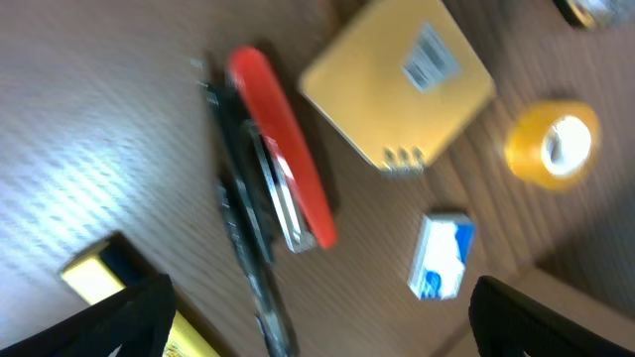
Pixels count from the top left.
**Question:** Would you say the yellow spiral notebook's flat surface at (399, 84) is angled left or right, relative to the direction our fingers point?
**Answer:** Right

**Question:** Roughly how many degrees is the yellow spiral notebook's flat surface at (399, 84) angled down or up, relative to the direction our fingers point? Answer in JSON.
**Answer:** {"direction": "up", "degrees": 11}

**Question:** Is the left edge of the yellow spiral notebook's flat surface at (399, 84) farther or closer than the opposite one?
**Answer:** Closer

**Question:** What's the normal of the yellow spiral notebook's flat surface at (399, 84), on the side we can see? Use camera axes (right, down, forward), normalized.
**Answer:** (0.25, 0.26, -0.93)

